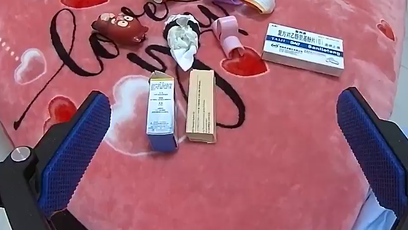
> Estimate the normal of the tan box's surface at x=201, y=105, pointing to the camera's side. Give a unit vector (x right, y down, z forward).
[0.00, -0.58, -0.82]
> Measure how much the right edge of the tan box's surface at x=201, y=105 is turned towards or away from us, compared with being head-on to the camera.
0 degrees
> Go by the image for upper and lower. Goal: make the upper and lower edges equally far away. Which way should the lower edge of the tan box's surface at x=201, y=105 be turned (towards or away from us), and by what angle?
turn it 37 degrees away from us
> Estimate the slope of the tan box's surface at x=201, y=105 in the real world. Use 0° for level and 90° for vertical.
3 degrees
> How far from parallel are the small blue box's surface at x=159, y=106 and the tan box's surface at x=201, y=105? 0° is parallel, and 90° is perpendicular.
3 degrees
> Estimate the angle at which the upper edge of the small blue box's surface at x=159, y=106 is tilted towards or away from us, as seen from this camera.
35 degrees away
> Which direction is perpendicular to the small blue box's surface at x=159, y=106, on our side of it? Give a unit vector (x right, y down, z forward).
[-0.02, -0.54, -0.84]
